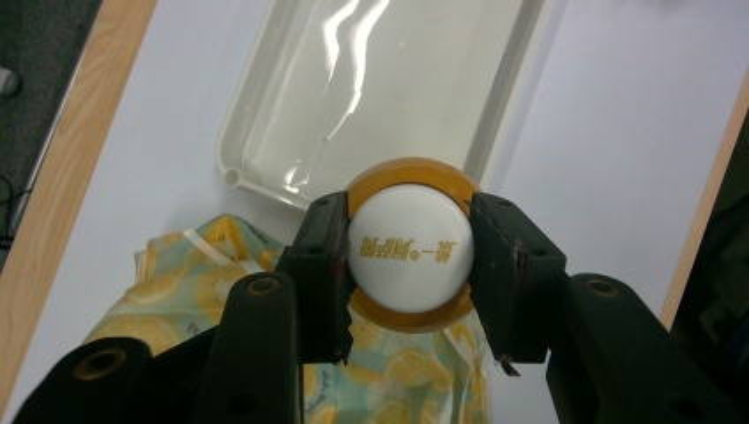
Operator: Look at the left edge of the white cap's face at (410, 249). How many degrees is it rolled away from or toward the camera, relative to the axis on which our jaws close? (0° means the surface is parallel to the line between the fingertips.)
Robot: 4° away
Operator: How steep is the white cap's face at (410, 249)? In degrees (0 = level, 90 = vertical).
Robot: 5°
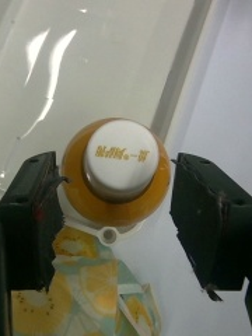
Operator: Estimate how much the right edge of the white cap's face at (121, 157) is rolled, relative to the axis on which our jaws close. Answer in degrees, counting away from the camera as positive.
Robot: 0
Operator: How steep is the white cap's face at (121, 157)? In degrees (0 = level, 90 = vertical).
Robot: 4°
